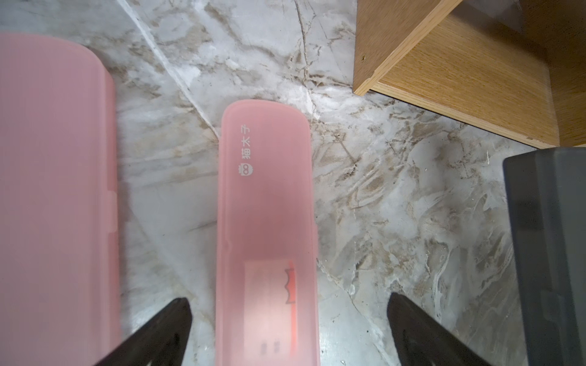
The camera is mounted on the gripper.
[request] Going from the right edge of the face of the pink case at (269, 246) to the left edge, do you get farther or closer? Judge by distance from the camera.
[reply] Closer
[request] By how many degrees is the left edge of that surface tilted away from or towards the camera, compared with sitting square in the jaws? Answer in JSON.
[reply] {"direction": "towards", "degrees": 17}
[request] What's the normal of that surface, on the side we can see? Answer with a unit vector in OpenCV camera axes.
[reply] (0.30, -0.16, -0.94)
